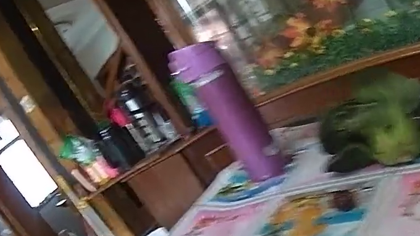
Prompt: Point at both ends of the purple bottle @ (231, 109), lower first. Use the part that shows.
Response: (272, 179) and (188, 41)

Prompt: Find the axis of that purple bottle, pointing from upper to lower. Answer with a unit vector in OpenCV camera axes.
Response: x=0.52, y=0.84, z=0.11

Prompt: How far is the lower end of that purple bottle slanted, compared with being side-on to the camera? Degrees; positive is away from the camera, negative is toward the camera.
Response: 7

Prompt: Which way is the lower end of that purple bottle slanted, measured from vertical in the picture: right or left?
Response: right

